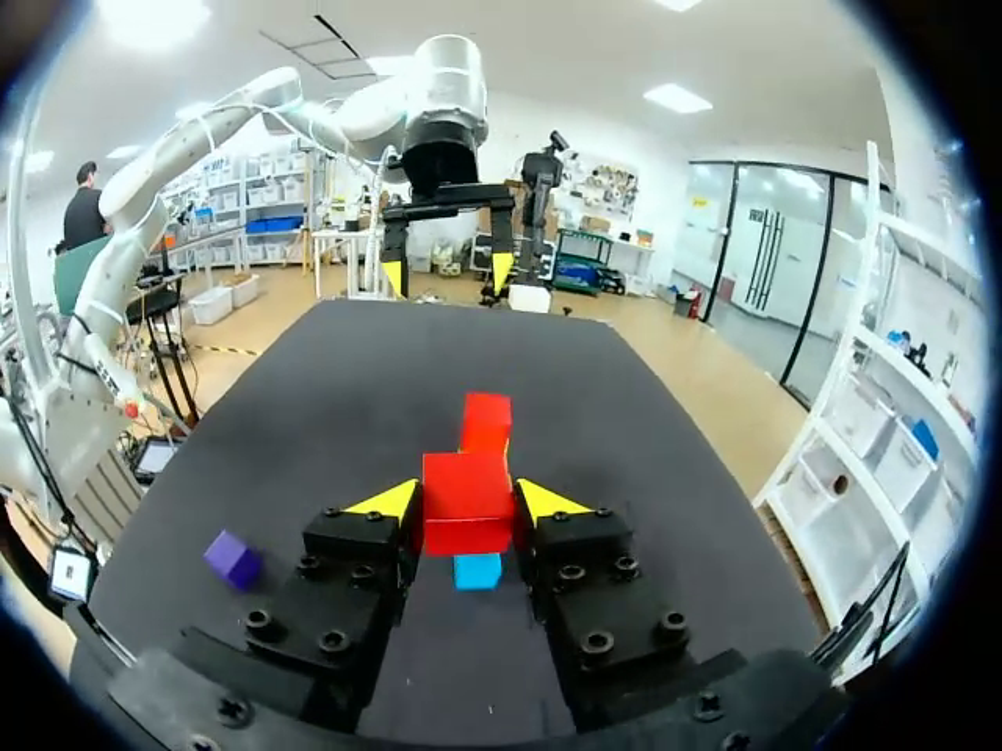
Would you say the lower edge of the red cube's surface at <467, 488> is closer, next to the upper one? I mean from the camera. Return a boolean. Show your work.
Normal (right, down, forward): x=0.07, y=-0.83, z=-0.55
Result: True
